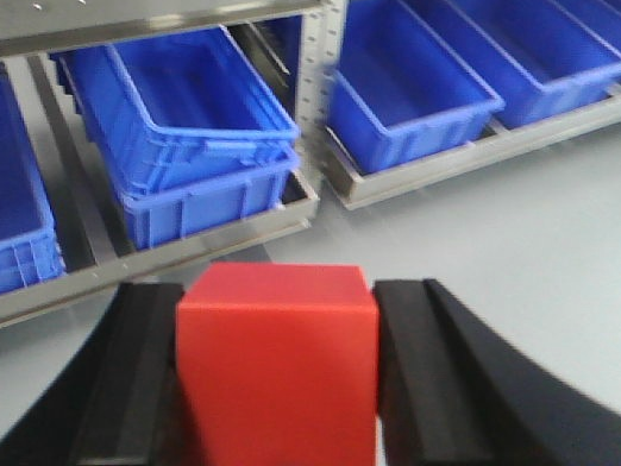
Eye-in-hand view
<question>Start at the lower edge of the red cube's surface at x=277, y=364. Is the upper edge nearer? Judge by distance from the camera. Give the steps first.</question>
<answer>Normal (right, down, forward): [0.14, 0.43, -0.89]
Result: Yep</answer>
